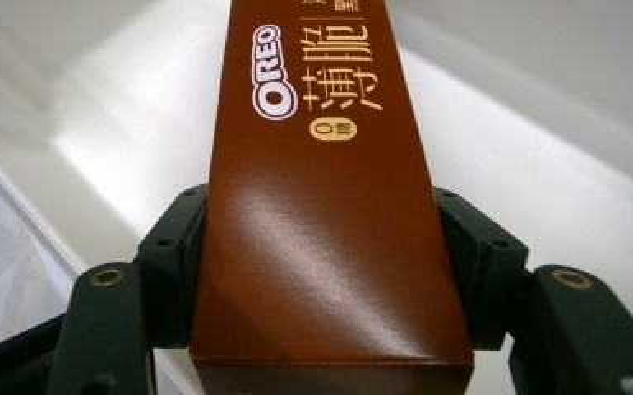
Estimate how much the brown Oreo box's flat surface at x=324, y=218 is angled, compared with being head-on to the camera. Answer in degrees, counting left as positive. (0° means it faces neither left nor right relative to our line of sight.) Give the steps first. Normal (right, down, forward): (0.06, -0.52, -0.85)
Result: -5
